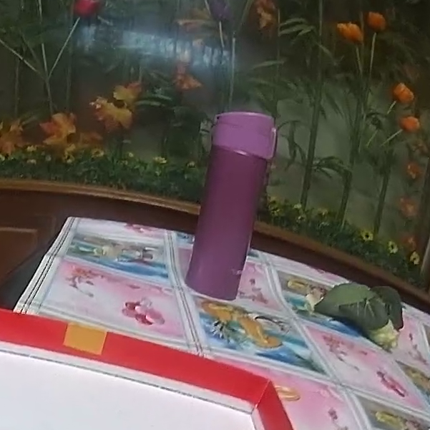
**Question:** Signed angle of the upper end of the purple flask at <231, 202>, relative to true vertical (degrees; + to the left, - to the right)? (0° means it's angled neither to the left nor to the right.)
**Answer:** 2

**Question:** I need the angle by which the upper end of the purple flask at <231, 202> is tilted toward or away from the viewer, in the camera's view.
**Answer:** toward the viewer by 6 deg

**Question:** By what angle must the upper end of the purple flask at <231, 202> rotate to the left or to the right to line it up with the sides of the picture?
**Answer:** turn it to the left by 12 deg

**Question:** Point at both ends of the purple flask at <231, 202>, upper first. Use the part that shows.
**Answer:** <247, 108> and <208, 296>

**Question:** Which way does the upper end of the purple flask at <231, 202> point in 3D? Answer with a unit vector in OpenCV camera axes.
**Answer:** [0.25, -0.96, -0.15]

